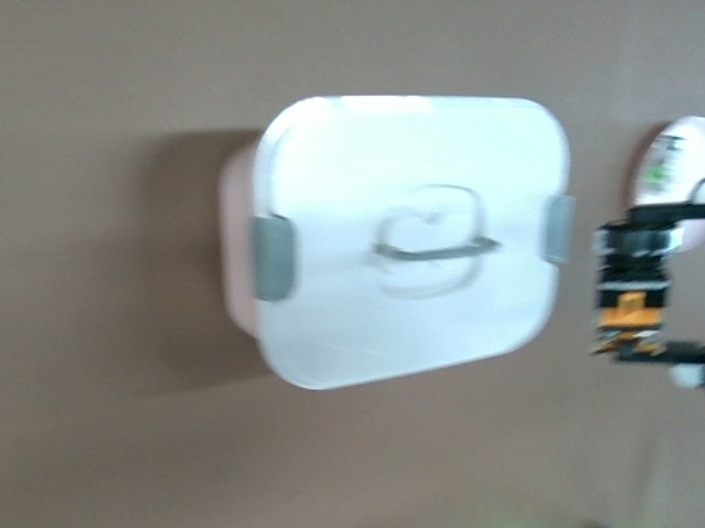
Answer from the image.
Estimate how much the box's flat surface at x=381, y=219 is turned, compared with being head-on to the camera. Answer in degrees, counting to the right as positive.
38
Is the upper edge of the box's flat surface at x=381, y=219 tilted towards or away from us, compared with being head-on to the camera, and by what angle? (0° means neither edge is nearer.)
2 degrees towards
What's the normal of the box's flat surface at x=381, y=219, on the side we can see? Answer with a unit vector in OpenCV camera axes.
(0.57, 0.09, -0.81)
